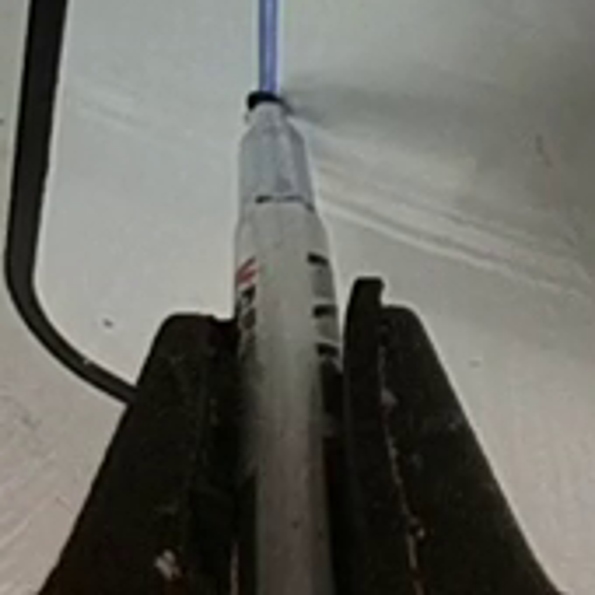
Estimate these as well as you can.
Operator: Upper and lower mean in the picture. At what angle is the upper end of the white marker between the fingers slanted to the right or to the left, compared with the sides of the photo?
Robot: to the left by 2 degrees
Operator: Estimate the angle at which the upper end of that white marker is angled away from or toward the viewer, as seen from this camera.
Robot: away from the viewer by 58 degrees
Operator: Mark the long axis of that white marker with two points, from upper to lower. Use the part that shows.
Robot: column 278, row 95 and column 293, row 594
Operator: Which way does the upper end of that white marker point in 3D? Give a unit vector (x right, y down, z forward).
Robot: (-0.03, -0.55, 0.84)
